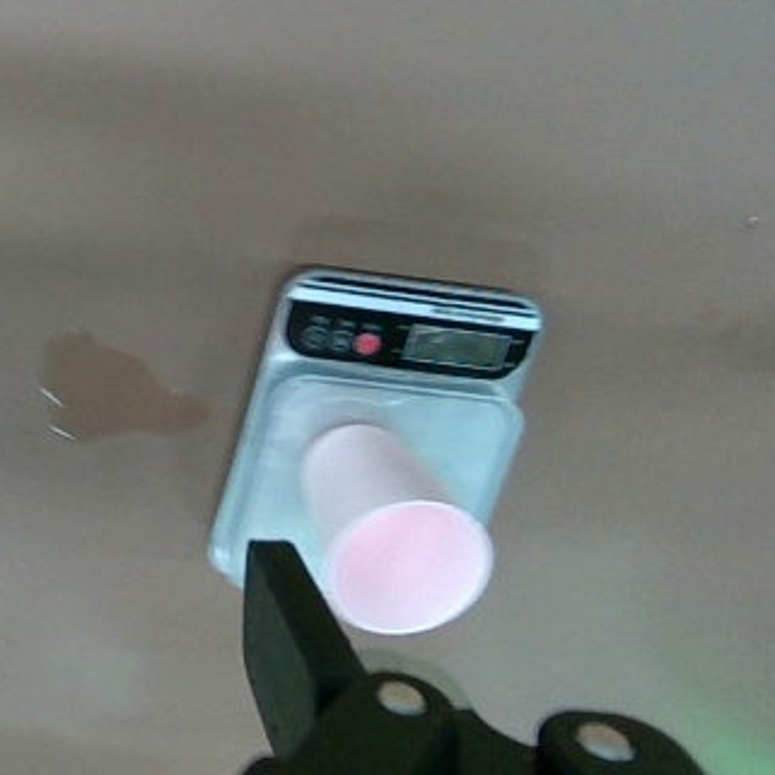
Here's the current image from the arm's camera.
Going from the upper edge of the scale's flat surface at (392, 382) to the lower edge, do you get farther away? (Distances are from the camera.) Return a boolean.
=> true
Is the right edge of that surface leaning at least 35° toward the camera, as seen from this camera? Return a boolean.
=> false
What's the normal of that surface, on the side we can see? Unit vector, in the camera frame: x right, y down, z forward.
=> (0.31, 0.48, -0.82)
